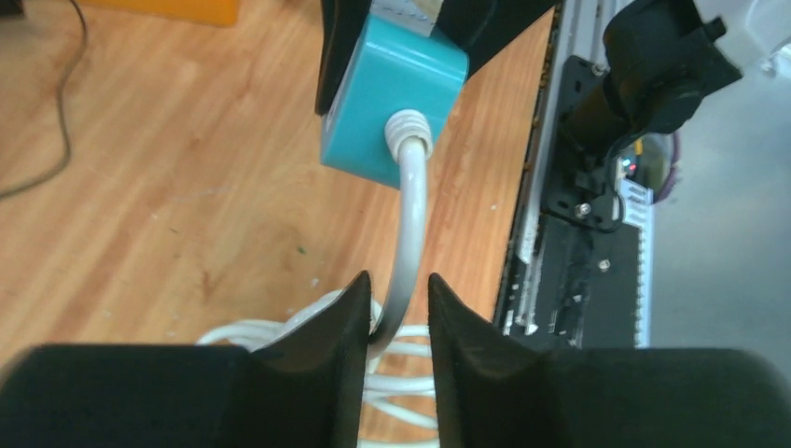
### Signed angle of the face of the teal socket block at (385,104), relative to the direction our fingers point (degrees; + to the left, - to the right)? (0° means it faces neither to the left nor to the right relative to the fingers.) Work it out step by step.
Normal (right, down, forward): [0.07, 0.53, -0.84]
Fingers: [0.03, -0.76, 0.65]
Result: -6

